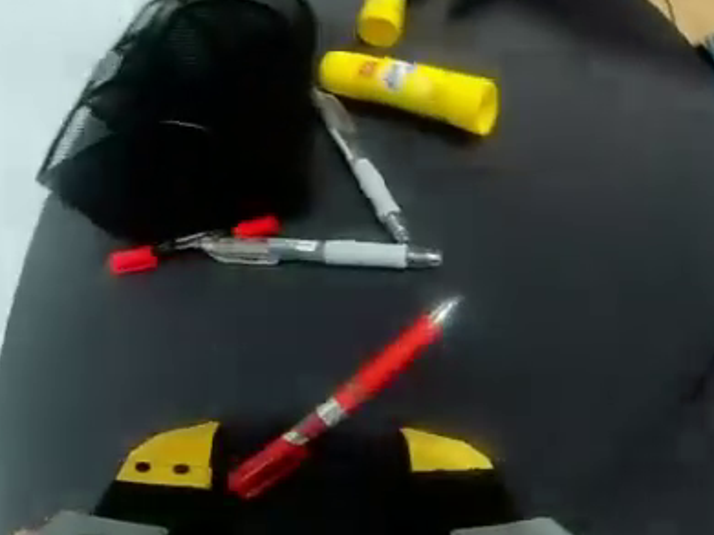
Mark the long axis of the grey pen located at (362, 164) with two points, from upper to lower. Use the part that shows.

(317, 87) and (403, 243)

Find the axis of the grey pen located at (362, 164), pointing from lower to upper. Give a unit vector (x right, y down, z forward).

(-0.31, -0.79, 0.52)

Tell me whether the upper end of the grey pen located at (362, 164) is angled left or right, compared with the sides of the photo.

left

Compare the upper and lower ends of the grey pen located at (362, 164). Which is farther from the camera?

upper

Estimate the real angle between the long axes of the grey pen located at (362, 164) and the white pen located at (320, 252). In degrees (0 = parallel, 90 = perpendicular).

59 degrees

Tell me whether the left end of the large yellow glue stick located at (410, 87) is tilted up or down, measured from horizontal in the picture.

up

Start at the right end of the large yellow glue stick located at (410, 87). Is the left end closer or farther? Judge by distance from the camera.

farther

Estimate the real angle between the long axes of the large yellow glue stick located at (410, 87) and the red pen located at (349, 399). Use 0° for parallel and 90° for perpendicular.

77 degrees

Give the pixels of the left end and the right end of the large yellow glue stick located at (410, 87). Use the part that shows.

(320, 70) and (498, 111)

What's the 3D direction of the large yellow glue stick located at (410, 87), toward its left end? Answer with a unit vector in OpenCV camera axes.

(-0.76, -0.44, 0.48)

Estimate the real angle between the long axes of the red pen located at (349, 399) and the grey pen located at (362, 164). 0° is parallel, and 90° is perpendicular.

69 degrees

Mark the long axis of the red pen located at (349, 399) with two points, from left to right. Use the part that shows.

(232, 491) and (456, 295)

